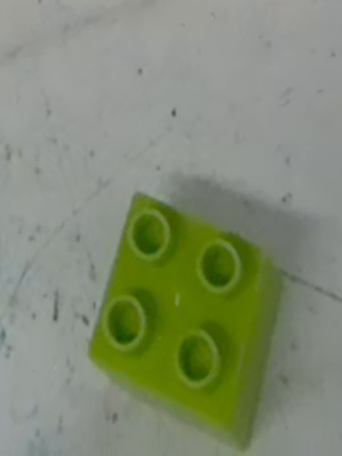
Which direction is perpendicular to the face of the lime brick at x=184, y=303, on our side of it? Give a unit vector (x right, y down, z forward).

(-0.22, -0.30, -0.93)

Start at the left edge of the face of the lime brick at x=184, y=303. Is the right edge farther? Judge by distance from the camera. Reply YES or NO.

NO

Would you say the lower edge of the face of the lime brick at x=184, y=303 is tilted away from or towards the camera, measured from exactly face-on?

Towards

